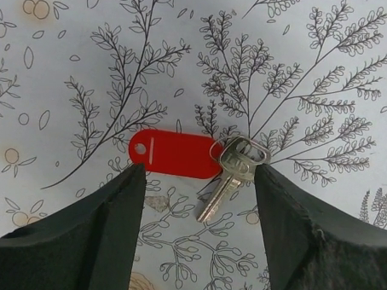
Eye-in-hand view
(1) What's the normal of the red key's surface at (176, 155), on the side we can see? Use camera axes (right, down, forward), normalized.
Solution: [-0.14, 0.22, -0.97]
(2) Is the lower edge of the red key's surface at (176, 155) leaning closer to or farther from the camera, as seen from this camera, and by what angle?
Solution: 15° farther
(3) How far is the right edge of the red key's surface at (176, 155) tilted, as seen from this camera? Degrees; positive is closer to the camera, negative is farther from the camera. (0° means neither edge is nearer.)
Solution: 11
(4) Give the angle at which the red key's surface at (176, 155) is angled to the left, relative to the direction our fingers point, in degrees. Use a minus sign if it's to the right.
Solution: 8
